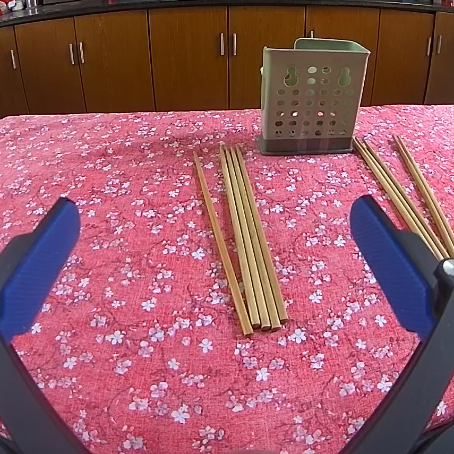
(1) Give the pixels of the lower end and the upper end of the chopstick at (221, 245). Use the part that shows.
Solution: (249, 335) and (194, 152)
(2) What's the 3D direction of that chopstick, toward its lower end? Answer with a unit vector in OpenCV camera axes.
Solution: (0.22, 0.68, -0.70)
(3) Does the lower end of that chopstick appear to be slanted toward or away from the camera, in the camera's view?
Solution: Toward the camera.
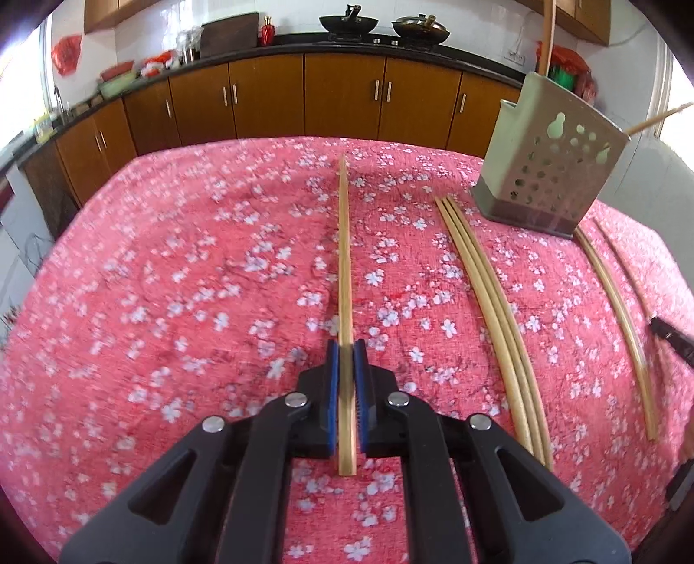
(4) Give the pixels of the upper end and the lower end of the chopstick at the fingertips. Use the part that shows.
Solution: (343, 155) and (348, 475)
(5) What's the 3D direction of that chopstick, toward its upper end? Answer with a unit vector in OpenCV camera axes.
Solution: (-0.02, -0.76, 0.65)
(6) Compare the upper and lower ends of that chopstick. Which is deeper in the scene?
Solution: The upper end.
